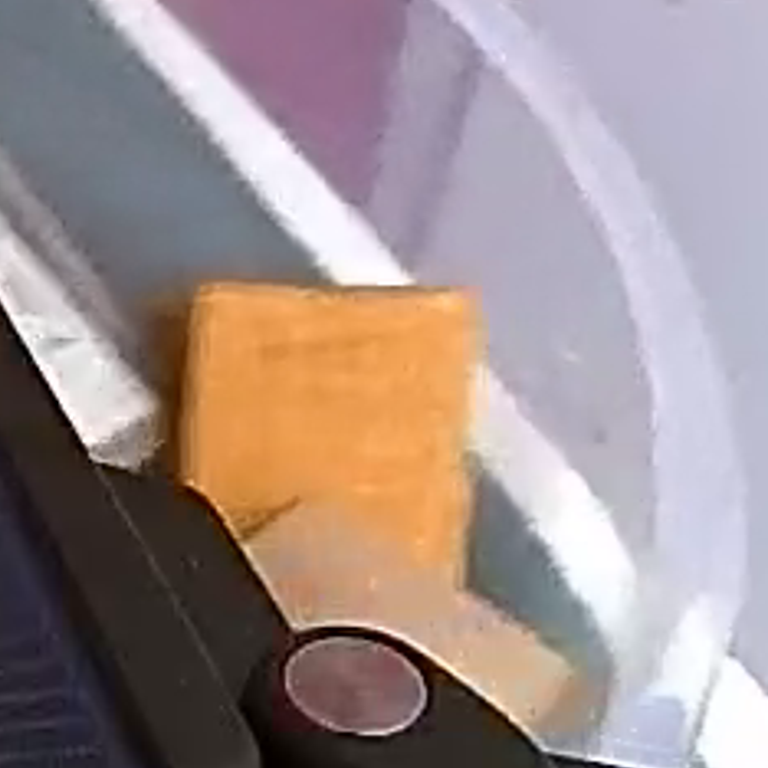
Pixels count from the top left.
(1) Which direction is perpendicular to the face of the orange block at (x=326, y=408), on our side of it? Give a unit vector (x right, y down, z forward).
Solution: [0.27, -0.14, -0.95]
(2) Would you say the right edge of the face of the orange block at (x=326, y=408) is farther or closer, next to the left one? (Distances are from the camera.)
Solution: Farther
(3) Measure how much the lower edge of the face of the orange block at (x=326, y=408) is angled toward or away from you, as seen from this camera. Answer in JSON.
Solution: {"direction": "toward", "degrees": 8}
